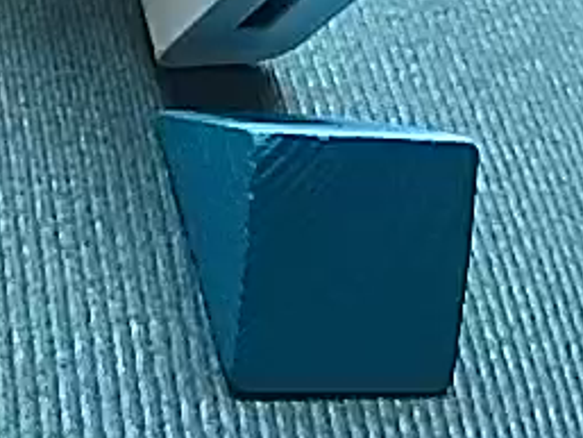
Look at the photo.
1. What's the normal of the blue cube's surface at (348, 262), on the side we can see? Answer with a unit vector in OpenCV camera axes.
(0.46, 0.12, -0.88)
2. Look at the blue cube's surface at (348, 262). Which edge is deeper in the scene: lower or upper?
Lower.
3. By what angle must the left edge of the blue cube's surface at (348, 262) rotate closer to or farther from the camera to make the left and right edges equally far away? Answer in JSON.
{"turn": "farther", "degrees": 30}
